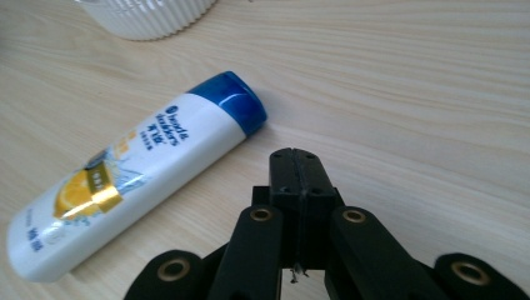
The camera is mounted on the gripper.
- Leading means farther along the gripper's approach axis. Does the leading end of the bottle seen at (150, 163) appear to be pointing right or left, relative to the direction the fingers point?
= Right.
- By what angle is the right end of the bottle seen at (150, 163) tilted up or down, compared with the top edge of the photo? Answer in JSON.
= {"direction": "up", "degrees": 36}
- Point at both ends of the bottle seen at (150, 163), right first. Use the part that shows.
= (251, 89) and (9, 266)
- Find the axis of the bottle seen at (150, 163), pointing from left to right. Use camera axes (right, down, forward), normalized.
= (0.79, -0.60, 0.12)
